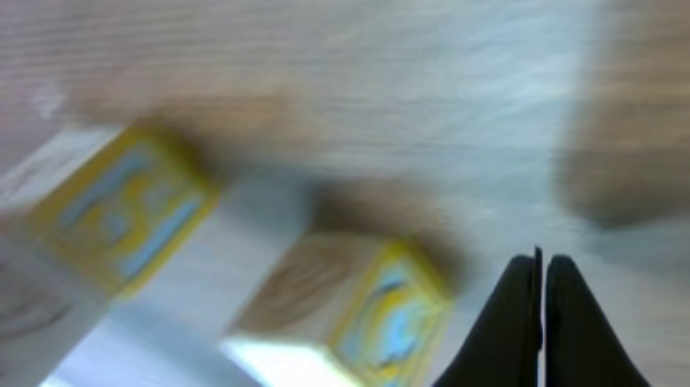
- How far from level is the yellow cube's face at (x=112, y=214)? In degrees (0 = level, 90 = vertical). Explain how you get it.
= Normal (right, down, forward): x=0.64, y=0.06, z=-0.77
Up: x=-0.51, y=0.73, z=-0.44
Result: 87°
